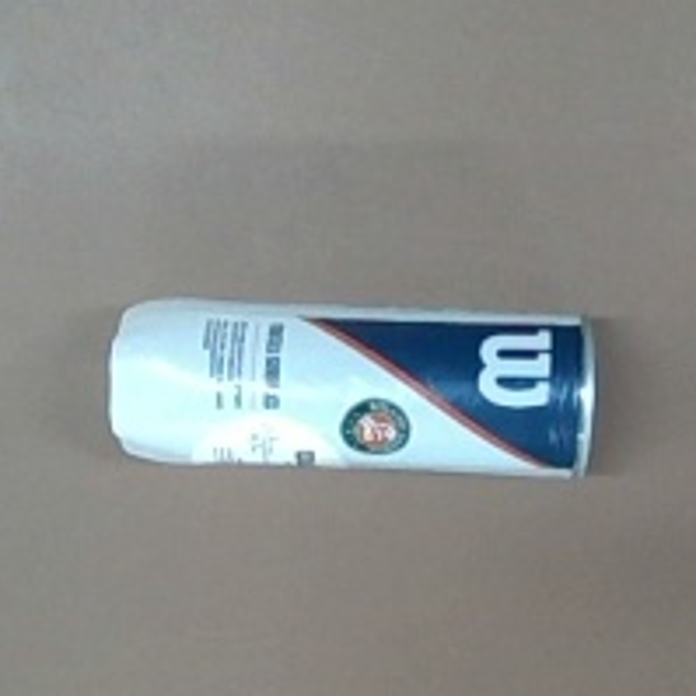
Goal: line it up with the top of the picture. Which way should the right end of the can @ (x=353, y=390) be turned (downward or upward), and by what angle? Turn it 4° upward
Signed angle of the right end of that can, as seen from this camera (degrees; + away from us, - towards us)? -1
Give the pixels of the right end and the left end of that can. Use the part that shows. (x=593, y=405) and (x=110, y=374)
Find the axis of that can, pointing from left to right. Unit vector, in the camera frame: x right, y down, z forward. (1.00, 0.07, -0.02)
